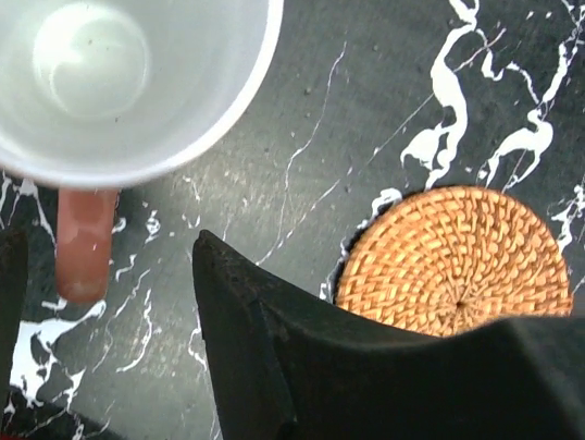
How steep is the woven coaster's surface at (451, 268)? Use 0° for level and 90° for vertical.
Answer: 0 degrees
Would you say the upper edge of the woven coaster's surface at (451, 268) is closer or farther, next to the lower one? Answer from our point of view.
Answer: closer
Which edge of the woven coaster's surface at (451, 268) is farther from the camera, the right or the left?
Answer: right
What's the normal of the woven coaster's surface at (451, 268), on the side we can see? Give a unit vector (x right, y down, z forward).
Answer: (0.38, 0.16, -0.91)
